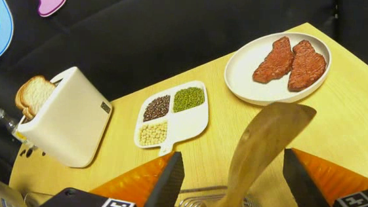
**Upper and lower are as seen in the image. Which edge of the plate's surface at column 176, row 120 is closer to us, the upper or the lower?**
the lower edge

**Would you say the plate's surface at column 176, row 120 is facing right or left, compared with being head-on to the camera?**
left

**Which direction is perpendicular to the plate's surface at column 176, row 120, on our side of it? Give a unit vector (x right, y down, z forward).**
(-0.48, -0.64, -0.60)

